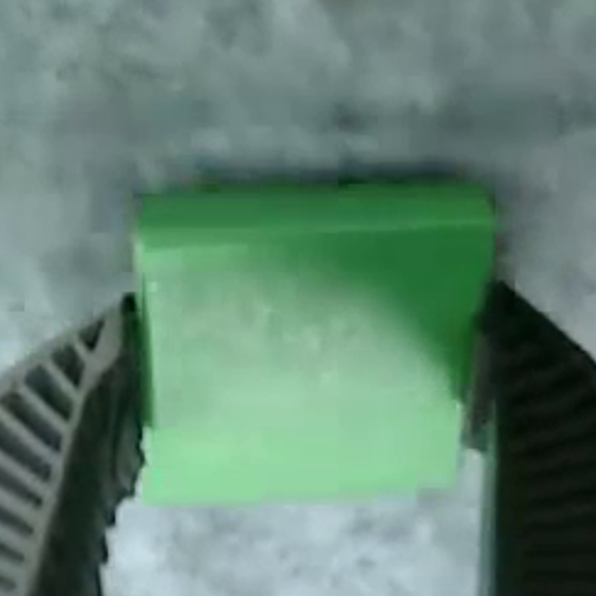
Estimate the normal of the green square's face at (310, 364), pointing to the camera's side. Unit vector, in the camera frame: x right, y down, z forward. [0.10, 0.56, -0.82]
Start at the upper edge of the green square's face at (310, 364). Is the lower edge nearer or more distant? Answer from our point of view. More distant
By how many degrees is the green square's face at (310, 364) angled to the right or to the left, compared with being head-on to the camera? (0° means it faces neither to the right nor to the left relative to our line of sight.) To the right by 8°
